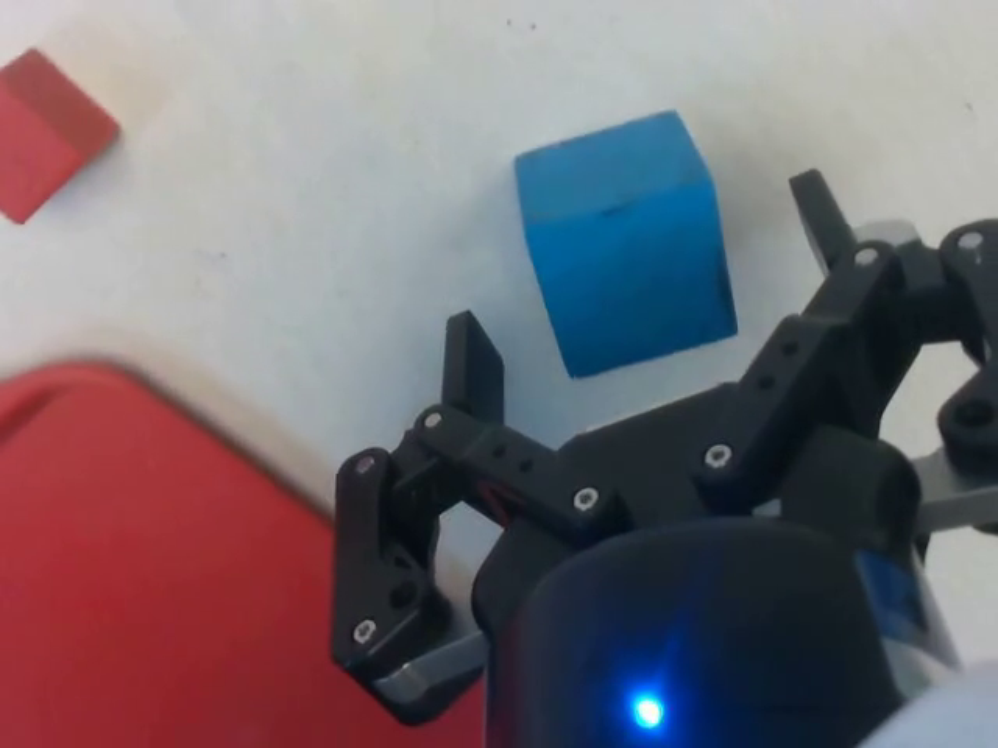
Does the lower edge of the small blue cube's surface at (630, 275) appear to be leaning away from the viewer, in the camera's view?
Yes.

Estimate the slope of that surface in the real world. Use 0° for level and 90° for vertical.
2 degrees.

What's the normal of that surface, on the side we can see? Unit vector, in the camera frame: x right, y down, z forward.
x=0.01, y=0.56, z=-0.83

